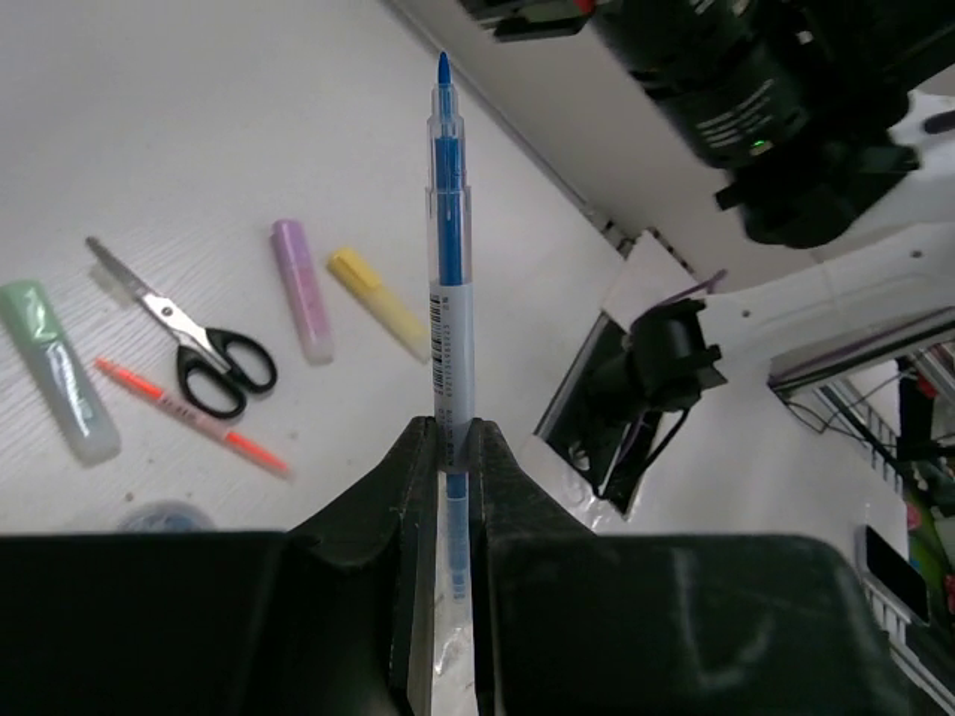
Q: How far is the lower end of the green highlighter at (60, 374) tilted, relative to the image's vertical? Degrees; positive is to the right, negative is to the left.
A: 27
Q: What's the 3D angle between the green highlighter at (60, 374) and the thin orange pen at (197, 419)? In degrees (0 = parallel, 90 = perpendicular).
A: 32°
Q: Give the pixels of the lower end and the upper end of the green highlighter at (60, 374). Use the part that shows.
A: (104, 460) and (12, 282)
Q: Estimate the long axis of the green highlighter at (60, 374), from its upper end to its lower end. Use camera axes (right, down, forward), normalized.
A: [0.48, 0.88, -0.05]
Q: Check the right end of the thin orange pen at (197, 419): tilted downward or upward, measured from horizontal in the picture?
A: down
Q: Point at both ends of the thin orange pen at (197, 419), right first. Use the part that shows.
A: (289, 471) and (95, 361)
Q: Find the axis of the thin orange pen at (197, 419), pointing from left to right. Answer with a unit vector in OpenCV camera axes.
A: [0.78, 0.55, 0.28]
